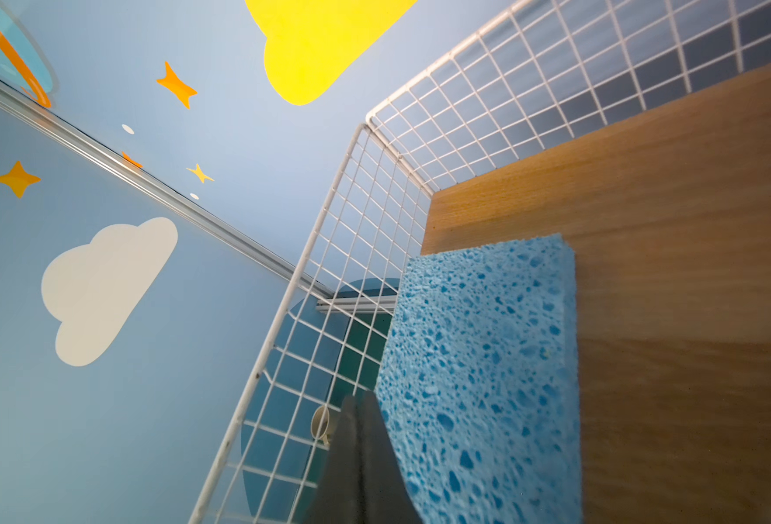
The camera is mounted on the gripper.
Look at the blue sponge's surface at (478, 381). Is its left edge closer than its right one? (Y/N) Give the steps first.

Normal (right, down, forward): x=-0.62, y=-0.51, z=-0.60
Result: N

